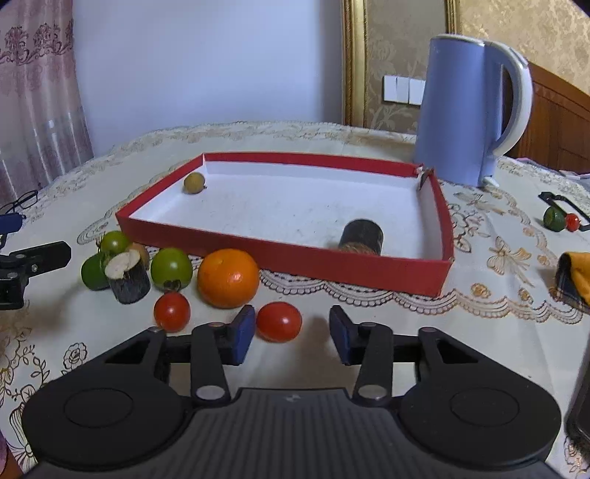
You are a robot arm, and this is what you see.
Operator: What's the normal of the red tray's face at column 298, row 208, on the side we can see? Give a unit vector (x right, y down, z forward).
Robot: x=-0.04, y=-0.80, z=-0.60
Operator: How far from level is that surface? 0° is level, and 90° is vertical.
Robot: 2 deg.
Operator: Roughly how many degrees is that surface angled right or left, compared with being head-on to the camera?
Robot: Left by 4 deg.
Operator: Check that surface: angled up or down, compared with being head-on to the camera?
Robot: Up.
